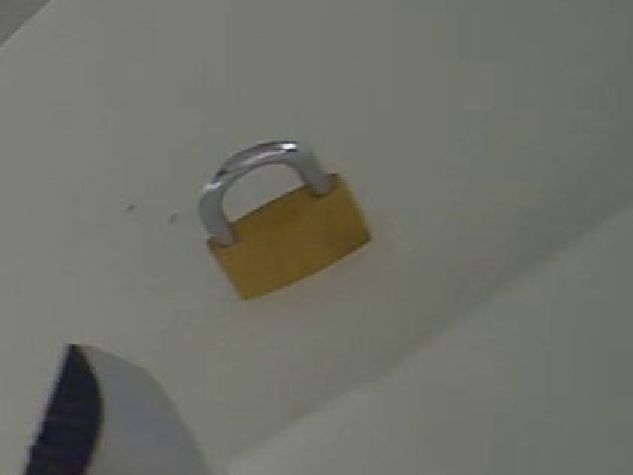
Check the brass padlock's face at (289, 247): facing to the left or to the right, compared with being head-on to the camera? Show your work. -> Normal (right, down, forward): x=0.32, y=0.59, z=-0.74
Result: Right.
